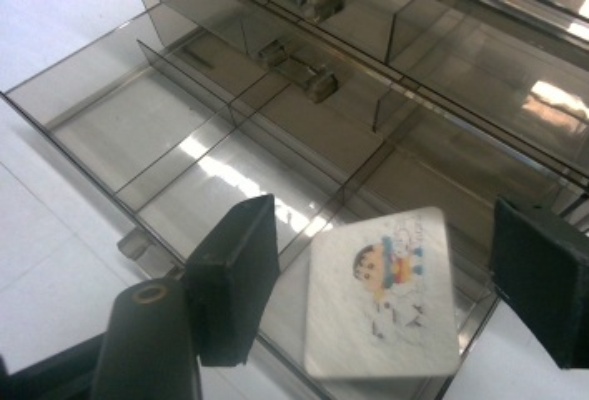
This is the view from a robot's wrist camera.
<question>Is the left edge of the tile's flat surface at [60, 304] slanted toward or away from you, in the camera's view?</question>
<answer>away</answer>
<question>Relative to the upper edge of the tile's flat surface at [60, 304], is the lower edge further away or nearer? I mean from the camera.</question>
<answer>nearer</answer>
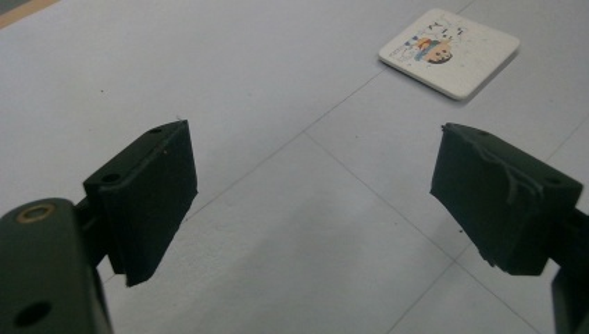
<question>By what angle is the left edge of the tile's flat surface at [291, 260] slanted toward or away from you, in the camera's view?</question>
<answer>9° away</answer>
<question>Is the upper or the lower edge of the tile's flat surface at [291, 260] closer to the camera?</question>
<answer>lower</answer>
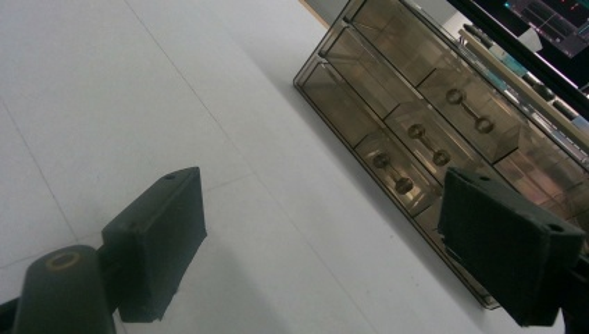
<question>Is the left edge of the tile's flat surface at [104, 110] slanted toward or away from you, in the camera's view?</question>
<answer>toward</answer>
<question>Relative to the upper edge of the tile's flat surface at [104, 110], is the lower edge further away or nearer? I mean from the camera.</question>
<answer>nearer</answer>
